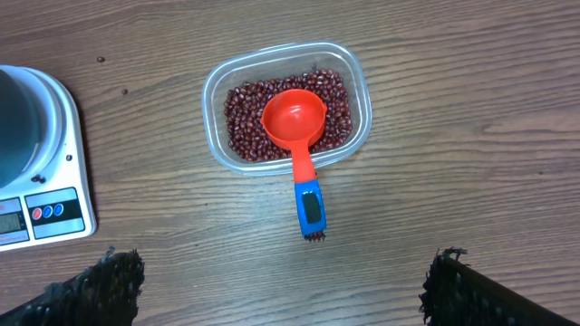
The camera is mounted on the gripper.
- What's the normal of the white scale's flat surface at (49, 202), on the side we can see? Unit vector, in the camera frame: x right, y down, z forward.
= (-0.06, 0.06, -1.00)
